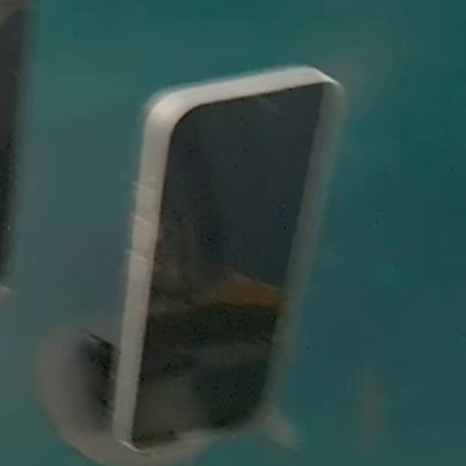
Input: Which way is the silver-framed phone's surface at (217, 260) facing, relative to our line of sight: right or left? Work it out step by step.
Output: Normal (right, down, forward): (0.62, 0.39, -0.68)
Result: Right
